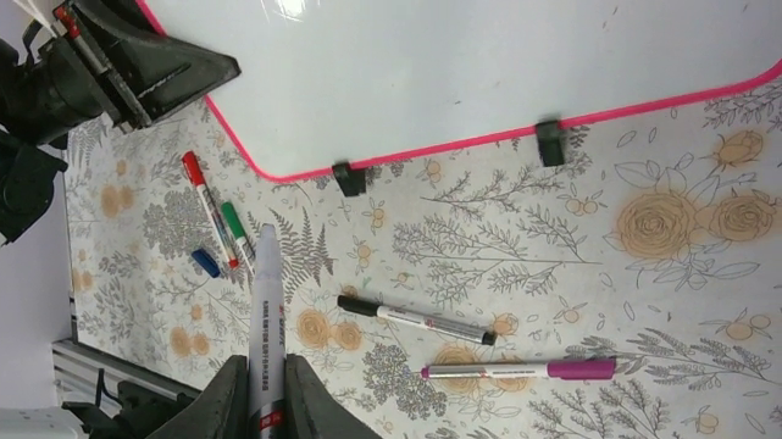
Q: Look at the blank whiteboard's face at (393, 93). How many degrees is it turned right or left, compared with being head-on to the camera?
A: 15 degrees left
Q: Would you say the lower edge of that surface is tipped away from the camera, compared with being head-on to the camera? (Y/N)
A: Y
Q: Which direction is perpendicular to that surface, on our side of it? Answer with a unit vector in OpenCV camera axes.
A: x=-0.22, y=0.75, z=-0.62
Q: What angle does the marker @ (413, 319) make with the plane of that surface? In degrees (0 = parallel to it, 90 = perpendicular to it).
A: 10 degrees
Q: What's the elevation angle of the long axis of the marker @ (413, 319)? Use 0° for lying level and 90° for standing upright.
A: 1 degree
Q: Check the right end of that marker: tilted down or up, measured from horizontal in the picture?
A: down
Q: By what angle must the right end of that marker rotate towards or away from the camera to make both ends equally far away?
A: turn it 22 degrees away from the camera
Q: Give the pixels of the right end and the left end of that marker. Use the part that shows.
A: (495, 338) and (337, 301)
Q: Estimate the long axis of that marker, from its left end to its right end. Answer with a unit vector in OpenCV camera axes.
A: x=0.89, y=0.12, z=-0.44
